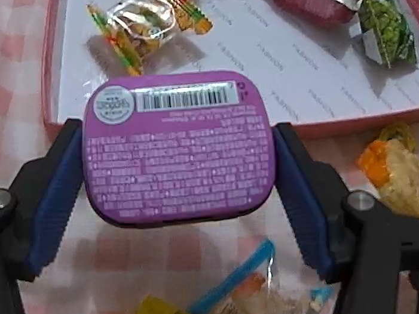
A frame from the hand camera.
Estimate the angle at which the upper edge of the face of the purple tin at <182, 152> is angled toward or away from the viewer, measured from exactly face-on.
7 degrees away from the viewer
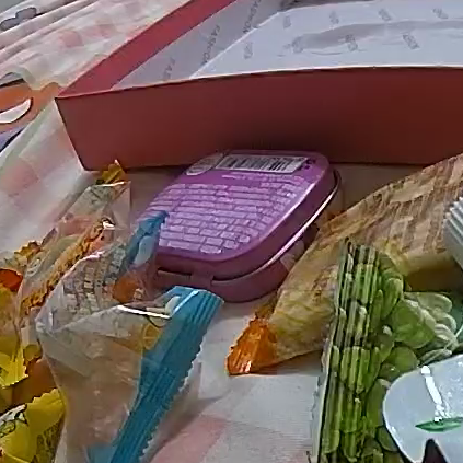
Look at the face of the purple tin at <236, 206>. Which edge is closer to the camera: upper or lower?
The lower edge
